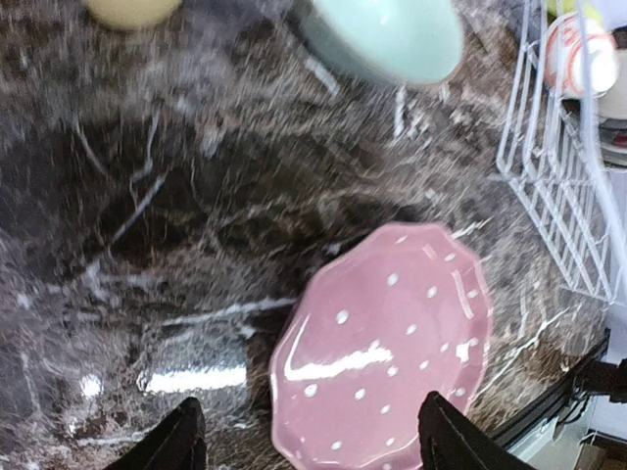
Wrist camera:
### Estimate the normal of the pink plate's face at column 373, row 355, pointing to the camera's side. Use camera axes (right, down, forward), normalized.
[0.45, 0.02, -0.89]

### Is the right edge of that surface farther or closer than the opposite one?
Farther

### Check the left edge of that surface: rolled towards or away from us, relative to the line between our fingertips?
Towards us

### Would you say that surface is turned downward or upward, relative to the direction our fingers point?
Upward

